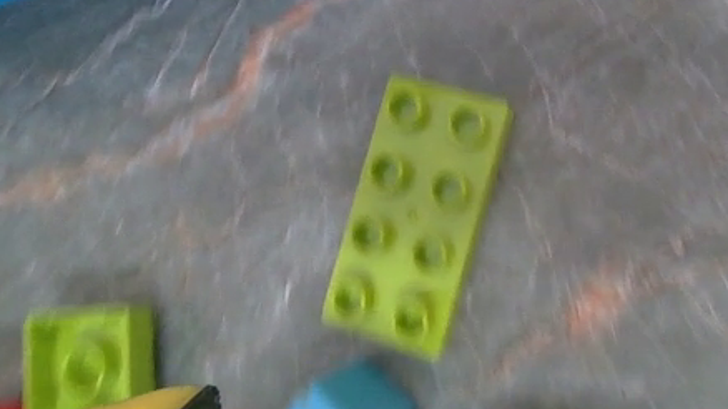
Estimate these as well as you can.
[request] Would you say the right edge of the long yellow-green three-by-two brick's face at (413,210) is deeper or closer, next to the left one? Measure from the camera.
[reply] Closer.
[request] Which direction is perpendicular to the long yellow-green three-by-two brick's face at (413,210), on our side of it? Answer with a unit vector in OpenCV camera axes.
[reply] x=-0.38, y=-0.04, z=-0.93
